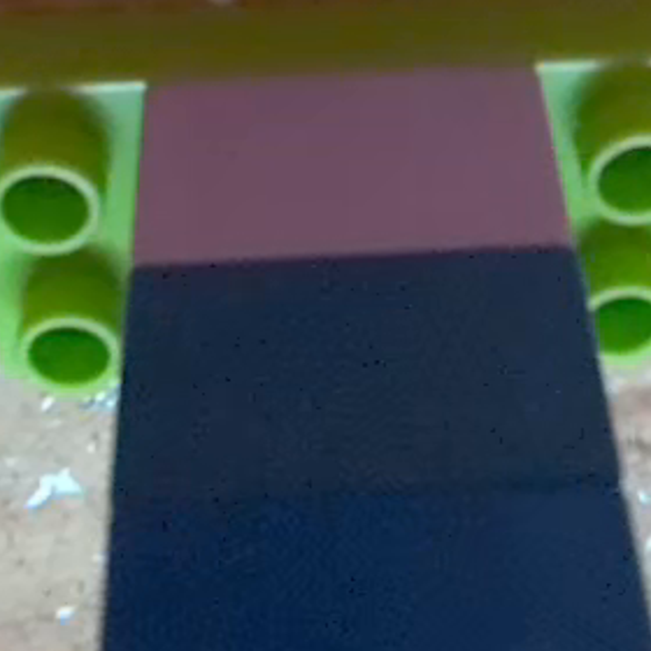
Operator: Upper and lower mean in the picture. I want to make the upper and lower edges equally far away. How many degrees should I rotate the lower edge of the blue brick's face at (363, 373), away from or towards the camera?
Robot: Turn it away from the camera by 42°.
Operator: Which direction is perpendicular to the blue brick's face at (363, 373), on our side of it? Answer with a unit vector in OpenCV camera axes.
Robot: x=-0.03, y=-0.69, z=-0.72
